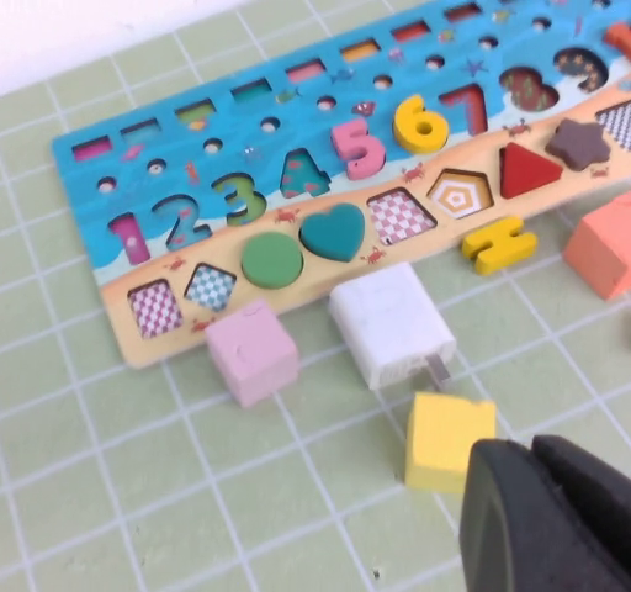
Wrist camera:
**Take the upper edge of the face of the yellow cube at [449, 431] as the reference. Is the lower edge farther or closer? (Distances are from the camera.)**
closer

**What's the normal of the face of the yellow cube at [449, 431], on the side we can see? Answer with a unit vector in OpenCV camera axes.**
(-0.01, -0.49, -0.87)

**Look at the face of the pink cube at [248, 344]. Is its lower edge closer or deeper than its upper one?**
closer

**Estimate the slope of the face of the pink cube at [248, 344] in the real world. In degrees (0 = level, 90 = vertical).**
1 degree

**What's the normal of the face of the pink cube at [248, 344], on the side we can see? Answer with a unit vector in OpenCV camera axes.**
(-0.02, -0.51, -0.86)

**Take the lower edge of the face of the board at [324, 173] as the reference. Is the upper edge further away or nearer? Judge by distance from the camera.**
further away

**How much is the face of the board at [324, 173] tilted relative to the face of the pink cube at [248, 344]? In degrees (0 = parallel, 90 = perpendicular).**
1 degree

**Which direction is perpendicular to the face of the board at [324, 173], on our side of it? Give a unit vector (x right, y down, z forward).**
(-0.03, -0.53, -0.85)

